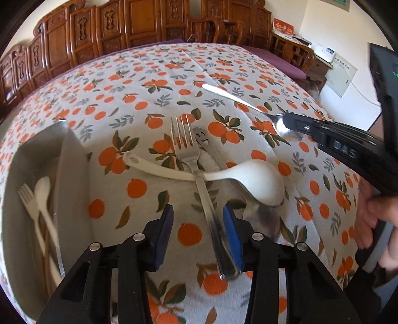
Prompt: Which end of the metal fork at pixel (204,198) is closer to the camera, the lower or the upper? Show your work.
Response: Ends: upper (175,116); lower (233,278)
Axis, lower to upper (right, down, forward): [-0.31, -0.81, 0.50]
Result: Lower.

